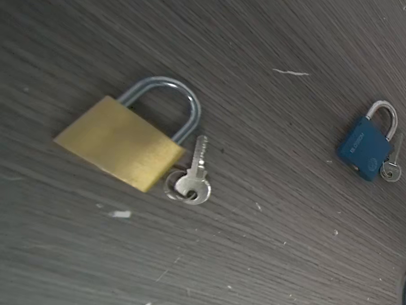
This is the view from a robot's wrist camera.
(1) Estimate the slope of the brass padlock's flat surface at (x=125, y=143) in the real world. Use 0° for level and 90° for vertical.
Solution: 1 degree
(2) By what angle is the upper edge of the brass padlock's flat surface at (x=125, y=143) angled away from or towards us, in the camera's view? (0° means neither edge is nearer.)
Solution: towards by 2 degrees
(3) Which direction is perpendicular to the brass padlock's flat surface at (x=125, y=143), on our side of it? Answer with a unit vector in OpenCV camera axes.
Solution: x=0.20, y=0.05, z=-0.98
